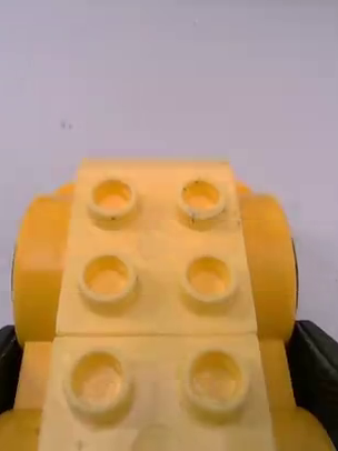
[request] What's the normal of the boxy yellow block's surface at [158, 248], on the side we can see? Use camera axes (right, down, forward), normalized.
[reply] [0.04, -0.45, -0.89]
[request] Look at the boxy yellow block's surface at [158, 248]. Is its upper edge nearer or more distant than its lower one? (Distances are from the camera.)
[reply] More distant
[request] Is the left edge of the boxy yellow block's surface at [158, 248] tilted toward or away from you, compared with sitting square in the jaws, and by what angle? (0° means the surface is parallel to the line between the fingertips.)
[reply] 2° toward
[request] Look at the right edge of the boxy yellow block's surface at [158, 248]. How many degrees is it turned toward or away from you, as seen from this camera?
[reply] 1° away
